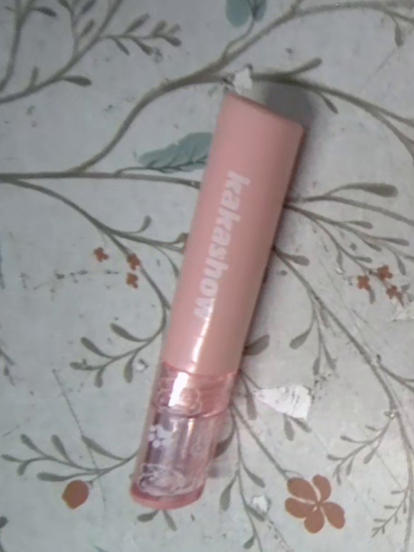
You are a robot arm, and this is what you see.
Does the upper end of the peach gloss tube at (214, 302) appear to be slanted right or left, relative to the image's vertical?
Right
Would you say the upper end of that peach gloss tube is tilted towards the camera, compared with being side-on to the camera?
Yes
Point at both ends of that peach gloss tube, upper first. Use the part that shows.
(264, 107) and (162, 508)
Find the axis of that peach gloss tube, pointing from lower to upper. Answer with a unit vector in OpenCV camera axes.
[0.23, -0.92, -0.32]
